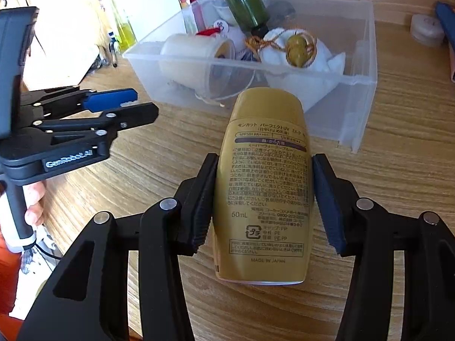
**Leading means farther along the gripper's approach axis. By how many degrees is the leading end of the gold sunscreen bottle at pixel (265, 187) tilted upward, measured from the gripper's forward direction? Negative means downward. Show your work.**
Ends: upper (270, 87); lower (261, 284)
Axis, lower to upper (right, down, forward): [0.12, -0.94, 0.31]
Fingers: [0.14, -0.52, 0.84]
Result: 39

